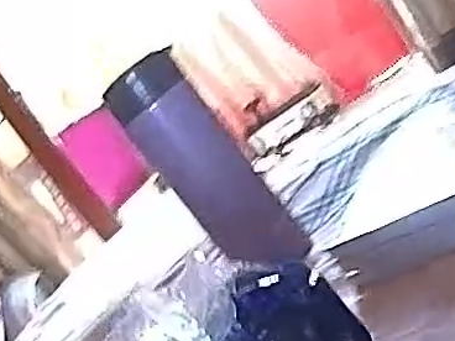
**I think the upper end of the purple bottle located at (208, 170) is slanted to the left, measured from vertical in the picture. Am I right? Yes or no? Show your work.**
Ends: upper (127, 69); lower (291, 271)
Result: Yes

